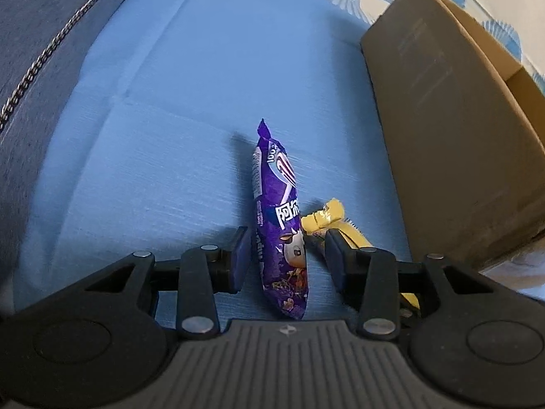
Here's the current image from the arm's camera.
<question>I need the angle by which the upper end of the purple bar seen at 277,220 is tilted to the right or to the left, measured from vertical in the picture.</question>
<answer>Left by 6 deg.</answer>
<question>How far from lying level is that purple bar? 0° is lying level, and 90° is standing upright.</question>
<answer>4 deg.</answer>
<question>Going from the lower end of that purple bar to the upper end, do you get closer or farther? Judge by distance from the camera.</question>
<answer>Farther.</answer>
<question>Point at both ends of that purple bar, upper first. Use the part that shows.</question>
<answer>267,119 and 290,321</answer>
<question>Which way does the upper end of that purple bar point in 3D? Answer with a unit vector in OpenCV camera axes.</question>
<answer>[-0.10, -0.93, 0.35]</answer>
